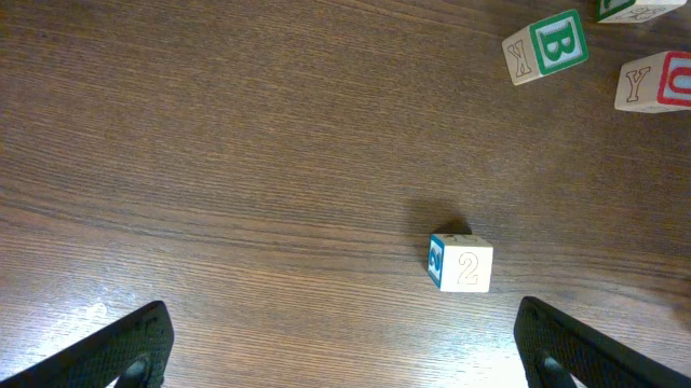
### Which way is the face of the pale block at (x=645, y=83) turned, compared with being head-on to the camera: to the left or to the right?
left

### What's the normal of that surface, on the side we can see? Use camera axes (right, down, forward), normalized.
x=-1.00, y=-0.03, z=-0.07

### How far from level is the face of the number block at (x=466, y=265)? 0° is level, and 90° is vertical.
2 deg

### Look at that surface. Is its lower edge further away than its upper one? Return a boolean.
true

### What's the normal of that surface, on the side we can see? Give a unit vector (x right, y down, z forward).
x=0.04, y=0.15, z=-0.99

